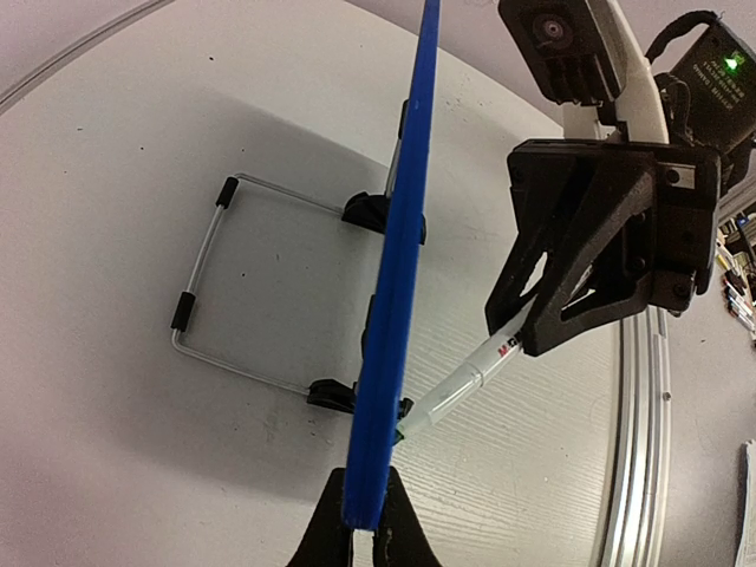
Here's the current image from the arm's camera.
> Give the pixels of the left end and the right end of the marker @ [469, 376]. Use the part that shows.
[395, 441] and [538, 307]
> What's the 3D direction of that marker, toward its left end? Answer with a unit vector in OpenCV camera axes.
(-0.76, 0.53, -0.39)
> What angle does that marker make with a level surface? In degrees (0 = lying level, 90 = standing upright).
10 degrees.
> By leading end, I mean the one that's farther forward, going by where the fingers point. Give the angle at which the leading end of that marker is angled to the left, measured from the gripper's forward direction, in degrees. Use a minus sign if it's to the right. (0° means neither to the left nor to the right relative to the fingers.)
-53
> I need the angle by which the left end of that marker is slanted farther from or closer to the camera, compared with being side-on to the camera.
Closer by 26 degrees.
